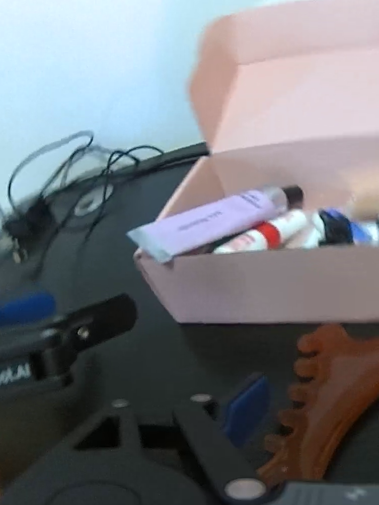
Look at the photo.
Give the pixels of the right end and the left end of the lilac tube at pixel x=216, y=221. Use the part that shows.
x=301, y=193 and x=132, y=253
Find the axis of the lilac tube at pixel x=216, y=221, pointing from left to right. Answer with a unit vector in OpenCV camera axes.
[0.84, -0.33, 0.42]
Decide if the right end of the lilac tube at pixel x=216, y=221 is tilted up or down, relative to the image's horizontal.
Up.
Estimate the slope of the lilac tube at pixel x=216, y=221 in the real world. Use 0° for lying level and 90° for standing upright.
18 deg.
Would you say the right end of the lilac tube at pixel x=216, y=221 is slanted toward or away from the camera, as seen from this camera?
Away.
